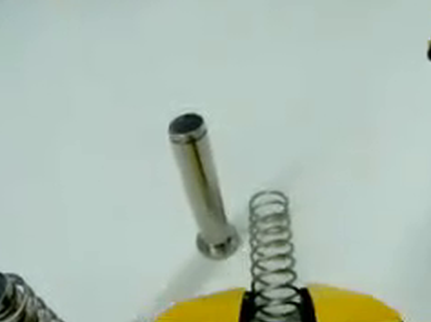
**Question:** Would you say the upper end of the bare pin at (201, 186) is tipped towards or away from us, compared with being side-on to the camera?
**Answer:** towards us

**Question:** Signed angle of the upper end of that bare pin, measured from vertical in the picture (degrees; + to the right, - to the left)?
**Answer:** -16

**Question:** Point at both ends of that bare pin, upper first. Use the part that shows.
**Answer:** (181, 114) and (222, 258)

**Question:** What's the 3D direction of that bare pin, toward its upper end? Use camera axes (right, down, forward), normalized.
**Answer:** x=-0.17, y=-0.74, z=-0.65

